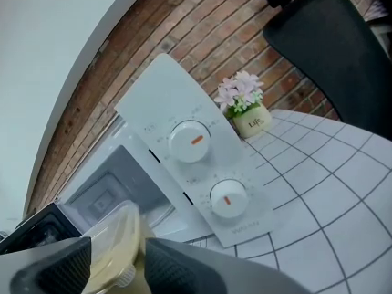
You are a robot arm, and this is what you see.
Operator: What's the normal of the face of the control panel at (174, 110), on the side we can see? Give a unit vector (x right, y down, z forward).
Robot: (0.02, 0.27, -0.96)
